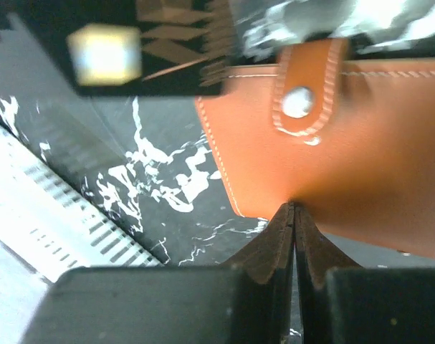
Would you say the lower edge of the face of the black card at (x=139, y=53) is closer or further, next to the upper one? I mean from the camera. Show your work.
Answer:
Normal (right, down, forward): (0.25, 0.67, -0.70)
Result: further
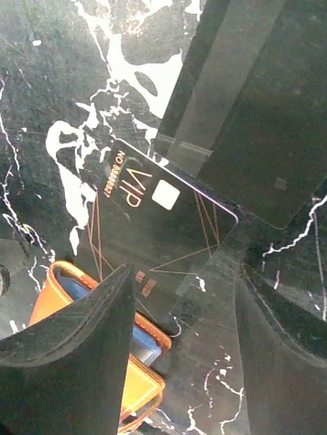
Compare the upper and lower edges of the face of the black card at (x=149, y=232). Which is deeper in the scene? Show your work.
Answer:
Normal (right, down, forward): (-0.46, 0.55, -0.70)
Result: the lower edge
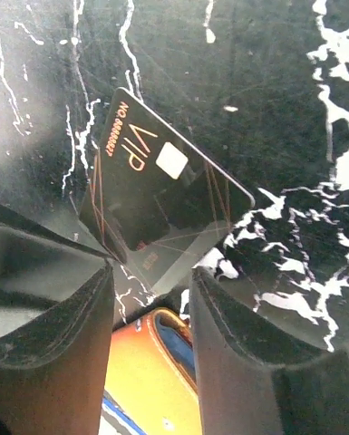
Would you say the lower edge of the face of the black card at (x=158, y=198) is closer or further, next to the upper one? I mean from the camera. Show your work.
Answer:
Normal (right, down, forward): (-0.57, 0.56, -0.60)
Result: further
